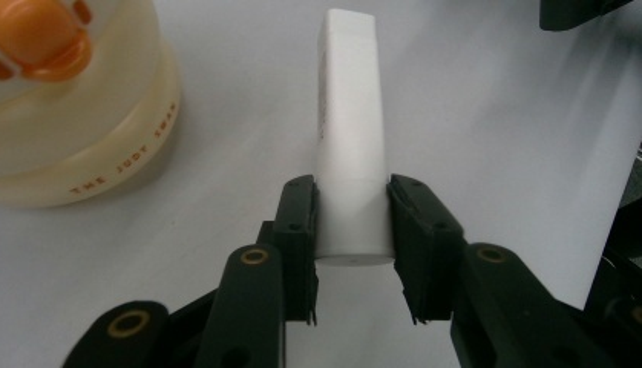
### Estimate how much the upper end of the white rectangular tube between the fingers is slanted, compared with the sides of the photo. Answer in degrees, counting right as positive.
-3

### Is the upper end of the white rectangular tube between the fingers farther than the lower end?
Yes

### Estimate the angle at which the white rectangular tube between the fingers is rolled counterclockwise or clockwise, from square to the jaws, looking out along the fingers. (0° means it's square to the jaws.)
Counterclockwise by 1 deg

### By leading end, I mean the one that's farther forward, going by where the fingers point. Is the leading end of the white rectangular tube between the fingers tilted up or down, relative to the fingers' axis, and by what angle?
Up by 52 deg

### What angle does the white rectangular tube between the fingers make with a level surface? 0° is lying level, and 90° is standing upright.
0 deg

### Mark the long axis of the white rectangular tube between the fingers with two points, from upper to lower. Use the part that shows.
(343, 8) and (357, 264)

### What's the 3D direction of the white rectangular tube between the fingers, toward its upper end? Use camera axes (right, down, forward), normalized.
[-0.02, -0.94, 0.34]

